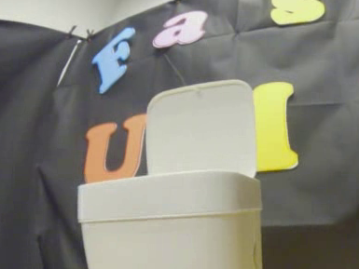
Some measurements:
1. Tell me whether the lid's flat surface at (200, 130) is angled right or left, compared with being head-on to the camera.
left
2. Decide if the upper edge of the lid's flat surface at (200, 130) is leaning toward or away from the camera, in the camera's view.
away
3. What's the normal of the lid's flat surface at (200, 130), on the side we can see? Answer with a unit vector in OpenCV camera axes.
x=-0.43, y=-0.19, z=-0.88
